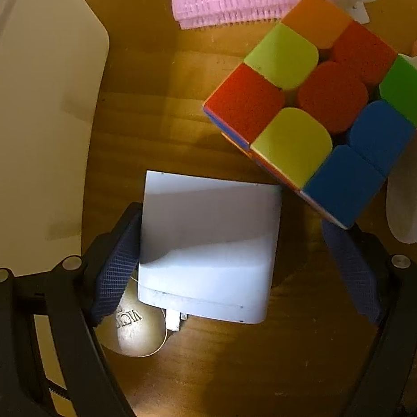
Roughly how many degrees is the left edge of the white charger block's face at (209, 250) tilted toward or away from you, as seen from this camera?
away by 14°
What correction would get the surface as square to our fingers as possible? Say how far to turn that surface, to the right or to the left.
turn it right by 11°
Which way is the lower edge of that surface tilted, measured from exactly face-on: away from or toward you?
away
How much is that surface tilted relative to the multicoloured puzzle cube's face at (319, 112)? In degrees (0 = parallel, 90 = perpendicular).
3°
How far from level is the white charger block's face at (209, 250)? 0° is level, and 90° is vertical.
3°
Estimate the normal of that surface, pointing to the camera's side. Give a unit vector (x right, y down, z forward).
[-0.24, 0.11, -0.96]
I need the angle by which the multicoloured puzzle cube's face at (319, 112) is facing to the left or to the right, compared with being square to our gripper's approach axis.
left by 8°
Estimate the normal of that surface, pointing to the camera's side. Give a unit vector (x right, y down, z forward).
[-0.20, 0.10, -0.98]
